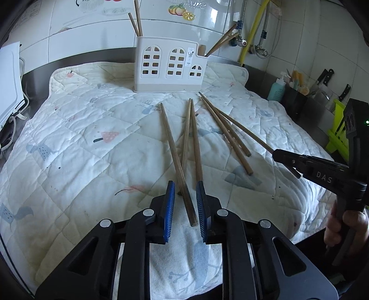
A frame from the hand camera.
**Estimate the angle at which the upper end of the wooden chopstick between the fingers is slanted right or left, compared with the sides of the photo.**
left by 15°

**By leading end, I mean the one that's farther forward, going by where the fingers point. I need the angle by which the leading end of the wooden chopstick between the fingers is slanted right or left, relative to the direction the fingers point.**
left by 15°

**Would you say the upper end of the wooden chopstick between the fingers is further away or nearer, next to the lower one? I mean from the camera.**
further away

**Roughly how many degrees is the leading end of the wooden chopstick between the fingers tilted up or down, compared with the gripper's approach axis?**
up by 27°

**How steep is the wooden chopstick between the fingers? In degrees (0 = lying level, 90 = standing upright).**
1°

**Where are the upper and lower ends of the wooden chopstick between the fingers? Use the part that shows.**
(161, 103) and (194, 226)

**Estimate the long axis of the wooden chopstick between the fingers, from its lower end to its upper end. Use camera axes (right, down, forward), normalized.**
(-0.23, -0.66, 0.71)

